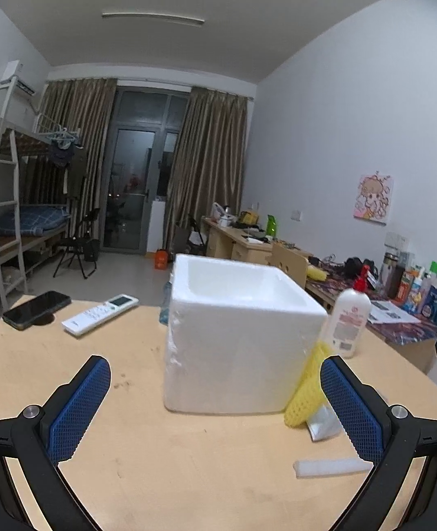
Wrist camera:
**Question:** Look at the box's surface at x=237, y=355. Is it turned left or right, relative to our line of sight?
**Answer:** Right.

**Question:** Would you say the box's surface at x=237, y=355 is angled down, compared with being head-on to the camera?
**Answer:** Yes.

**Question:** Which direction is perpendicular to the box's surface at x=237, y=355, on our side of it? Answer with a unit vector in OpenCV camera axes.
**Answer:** x=0.12, y=0.28, z=-0.95

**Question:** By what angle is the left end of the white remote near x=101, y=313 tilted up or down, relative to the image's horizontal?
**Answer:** 28 degrees down.

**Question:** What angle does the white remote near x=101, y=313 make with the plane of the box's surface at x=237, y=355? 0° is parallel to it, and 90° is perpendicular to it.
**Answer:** 65 degrees.

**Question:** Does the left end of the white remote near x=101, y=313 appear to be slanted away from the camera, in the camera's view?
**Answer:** No.

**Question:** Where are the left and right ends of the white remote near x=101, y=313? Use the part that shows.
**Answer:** x=66, y=332 and x=136, y=295

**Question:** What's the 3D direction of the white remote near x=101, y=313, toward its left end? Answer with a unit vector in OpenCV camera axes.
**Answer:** x=-0.31, y=0.19, z=-0.93

